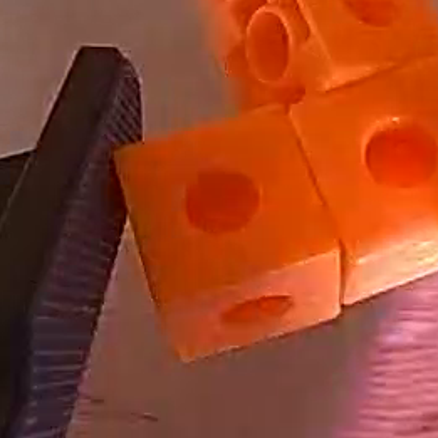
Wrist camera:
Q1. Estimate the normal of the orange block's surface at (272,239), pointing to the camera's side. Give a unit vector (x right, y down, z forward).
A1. (-0.08, -0.18, -0.98)

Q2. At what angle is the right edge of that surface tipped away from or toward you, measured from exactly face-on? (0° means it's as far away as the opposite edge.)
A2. toward by 2°

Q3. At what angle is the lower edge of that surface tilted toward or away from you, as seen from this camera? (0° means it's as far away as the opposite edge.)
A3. toward by 9°

